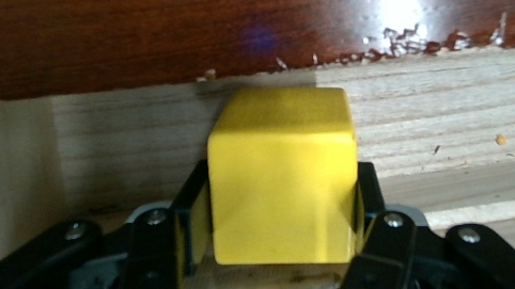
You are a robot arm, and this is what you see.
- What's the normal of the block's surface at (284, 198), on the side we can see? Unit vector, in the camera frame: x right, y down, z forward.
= (-0.12, 0.35, -0.93)
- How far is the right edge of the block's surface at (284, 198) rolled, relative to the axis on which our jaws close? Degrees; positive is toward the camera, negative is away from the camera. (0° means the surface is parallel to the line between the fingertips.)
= 0
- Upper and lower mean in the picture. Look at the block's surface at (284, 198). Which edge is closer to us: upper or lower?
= the upper edge
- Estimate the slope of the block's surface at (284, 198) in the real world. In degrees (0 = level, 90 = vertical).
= 6 deg
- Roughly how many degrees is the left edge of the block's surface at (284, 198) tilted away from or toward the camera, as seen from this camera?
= 4 deg away from the camera
